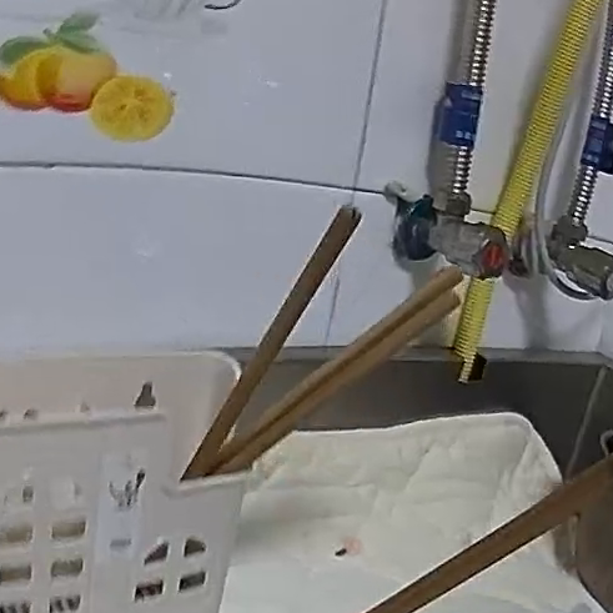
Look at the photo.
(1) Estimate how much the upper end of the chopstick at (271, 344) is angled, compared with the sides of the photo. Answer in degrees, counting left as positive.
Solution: -31
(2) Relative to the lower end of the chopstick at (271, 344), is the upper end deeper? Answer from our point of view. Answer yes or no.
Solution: no
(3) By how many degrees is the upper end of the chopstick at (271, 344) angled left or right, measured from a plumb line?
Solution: right by 18 degrees
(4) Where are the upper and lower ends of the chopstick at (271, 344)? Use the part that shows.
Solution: (355, 207) and (188, 482)
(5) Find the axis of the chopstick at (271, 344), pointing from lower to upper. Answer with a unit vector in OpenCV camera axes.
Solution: (0.47, -0.76, -0.45)
